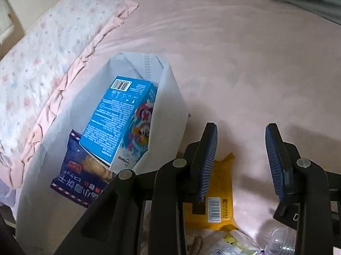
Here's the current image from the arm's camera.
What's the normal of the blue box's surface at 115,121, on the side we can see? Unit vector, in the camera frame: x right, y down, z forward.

(-0.32, -0.43, -0.84)

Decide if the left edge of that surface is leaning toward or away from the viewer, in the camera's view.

Away.

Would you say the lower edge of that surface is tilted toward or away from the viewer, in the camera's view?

Toward.

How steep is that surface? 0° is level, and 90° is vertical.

3 deg.

